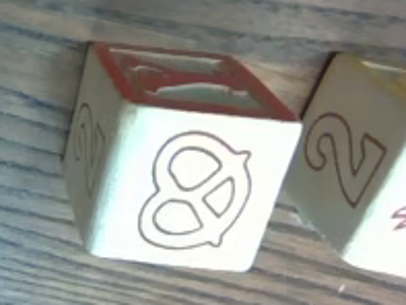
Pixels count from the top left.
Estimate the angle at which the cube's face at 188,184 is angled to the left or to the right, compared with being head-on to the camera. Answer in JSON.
{"direction": "right", "degrees": 19}

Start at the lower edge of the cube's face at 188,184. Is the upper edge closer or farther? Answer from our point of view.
Closer.

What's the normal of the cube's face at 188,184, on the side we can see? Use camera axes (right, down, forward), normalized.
x=0.31, y=0.46, z=-0.83

